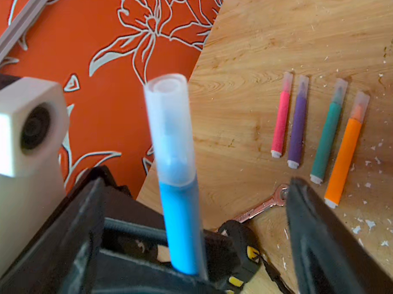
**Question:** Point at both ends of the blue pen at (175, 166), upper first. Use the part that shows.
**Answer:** (163, 75) and (190, 283)

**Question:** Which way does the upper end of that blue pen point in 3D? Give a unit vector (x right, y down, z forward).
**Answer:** [-0.10, -0.81, -0.58]

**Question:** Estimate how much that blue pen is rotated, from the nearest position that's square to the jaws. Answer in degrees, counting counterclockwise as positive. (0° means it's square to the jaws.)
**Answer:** 6

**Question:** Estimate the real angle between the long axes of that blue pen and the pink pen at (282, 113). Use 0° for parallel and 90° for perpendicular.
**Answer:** 57°

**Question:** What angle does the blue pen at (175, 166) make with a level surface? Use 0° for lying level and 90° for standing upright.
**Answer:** 45°

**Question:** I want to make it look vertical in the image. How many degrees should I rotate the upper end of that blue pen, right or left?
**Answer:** turn it right by 7°

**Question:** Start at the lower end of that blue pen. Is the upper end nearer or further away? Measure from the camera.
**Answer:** nearer

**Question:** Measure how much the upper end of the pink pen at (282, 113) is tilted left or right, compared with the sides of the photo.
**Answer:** right by 8°

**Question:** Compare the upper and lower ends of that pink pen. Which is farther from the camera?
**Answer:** the upper end

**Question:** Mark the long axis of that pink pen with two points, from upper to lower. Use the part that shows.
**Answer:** (289, 72) and (276, 158)

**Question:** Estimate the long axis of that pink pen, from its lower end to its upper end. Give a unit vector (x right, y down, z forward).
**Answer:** [0.32, -0.91, 0.27]

